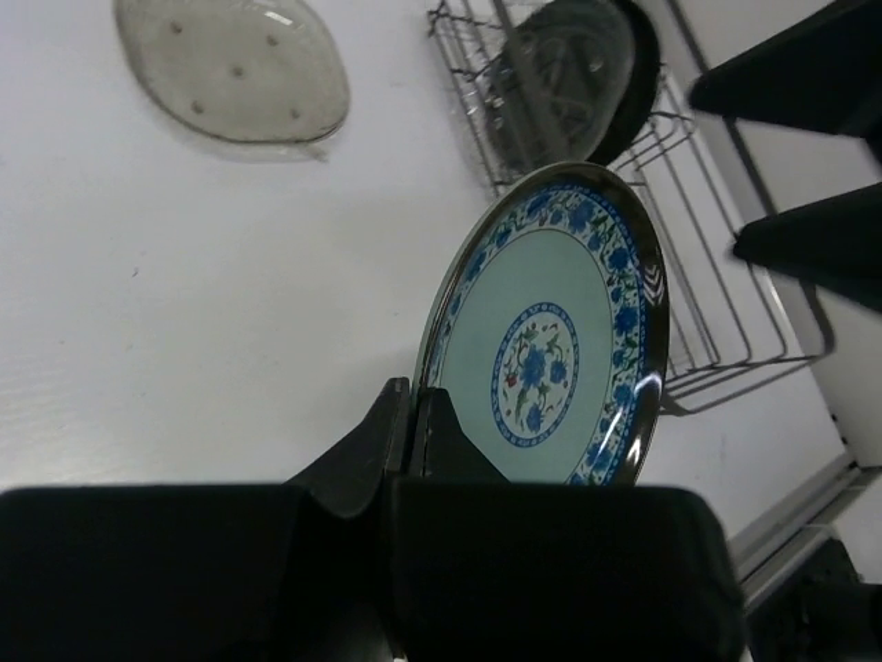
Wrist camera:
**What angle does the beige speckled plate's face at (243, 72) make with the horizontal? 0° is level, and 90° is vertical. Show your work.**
Normal (right, down, forward): [0.50, -0.32, -0.80]
Up: [0.50, -0.33, -0.80]
Result: 0°.

